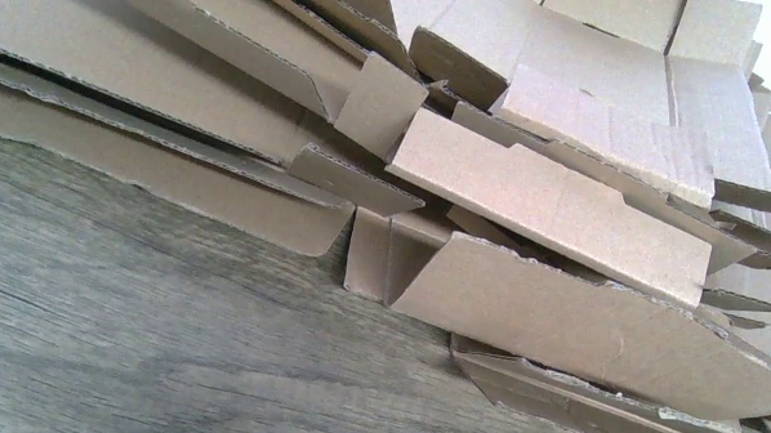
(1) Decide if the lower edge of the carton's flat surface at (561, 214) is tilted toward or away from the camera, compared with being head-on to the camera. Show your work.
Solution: Normal (right, down, forward): (0.16, -0.42, -0.89)
Result: toward
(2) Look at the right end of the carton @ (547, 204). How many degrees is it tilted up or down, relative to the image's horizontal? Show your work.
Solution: Ends: right (711, 283); left (402, 134)
Result: down by 26°
